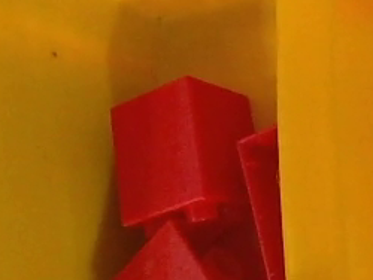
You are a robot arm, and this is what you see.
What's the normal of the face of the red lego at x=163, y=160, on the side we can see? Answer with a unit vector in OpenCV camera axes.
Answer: x=-0.65, y=-0.15, z=-0.75
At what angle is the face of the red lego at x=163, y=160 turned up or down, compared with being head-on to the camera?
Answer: up by 10 degrees
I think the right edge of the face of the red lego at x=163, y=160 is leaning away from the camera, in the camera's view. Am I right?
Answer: no
